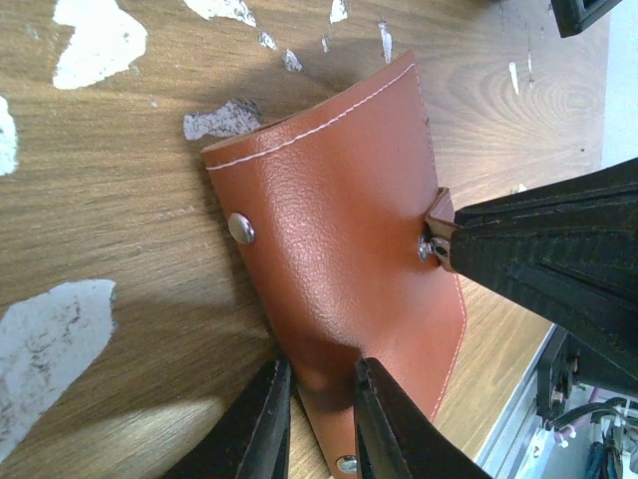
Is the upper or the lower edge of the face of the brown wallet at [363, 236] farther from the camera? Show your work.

Normal (right, down, forward): (0.75, 0.10, -0.65)
Result: the lower edge

